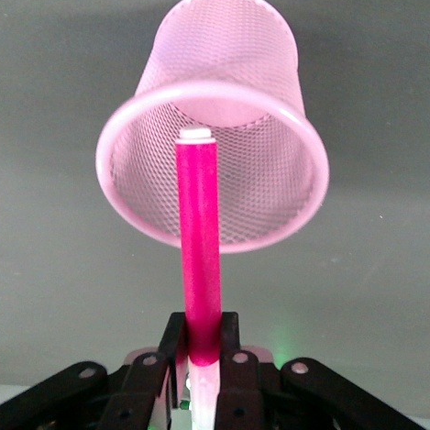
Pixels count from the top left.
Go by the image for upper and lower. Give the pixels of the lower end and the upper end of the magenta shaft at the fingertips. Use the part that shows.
(x=205, y=365) and (x=195, y=140)
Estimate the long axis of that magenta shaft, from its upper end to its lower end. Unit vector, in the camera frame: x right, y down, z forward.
x=0.03, y=0.93, z=0.36
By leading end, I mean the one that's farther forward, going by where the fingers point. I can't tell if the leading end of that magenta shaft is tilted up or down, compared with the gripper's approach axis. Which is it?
down
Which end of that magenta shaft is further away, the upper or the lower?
the lower end
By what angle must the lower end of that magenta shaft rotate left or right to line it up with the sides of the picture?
turn it 3° left
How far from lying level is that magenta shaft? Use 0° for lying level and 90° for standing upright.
28°
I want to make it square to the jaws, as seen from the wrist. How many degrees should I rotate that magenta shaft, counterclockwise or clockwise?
0°
